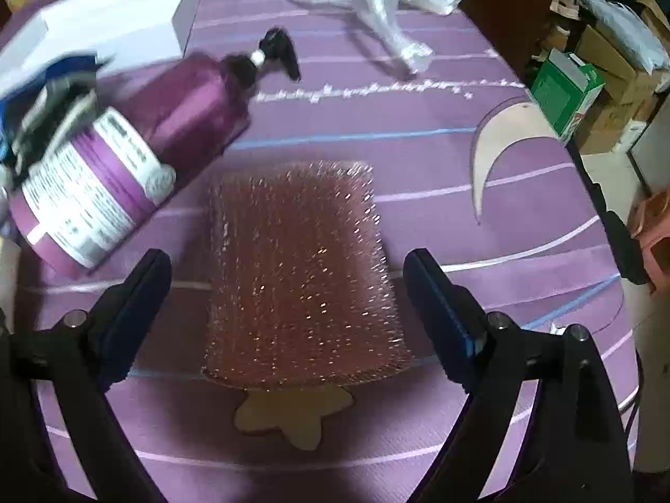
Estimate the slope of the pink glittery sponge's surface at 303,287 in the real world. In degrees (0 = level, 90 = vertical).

3°.

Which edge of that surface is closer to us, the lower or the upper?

The lower edge.

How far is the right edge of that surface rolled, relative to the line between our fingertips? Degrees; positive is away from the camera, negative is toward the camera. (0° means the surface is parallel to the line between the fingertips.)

-4

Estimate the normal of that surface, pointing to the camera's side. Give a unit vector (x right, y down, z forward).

[0.07, -0.33, -0.94]

